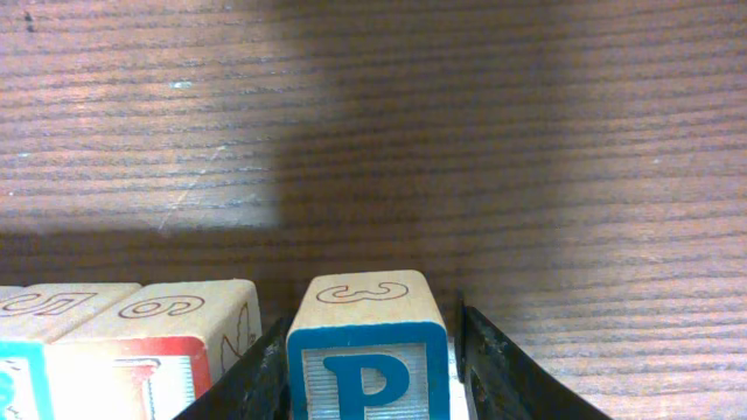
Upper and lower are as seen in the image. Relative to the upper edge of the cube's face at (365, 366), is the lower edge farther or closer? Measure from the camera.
Farther.
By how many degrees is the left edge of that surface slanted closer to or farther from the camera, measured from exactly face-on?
1 deg farther from the camera.
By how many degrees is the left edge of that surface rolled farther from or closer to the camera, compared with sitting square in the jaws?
0 deg.
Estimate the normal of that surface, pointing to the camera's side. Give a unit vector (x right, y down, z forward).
[0.01, 0.10, -0.99]
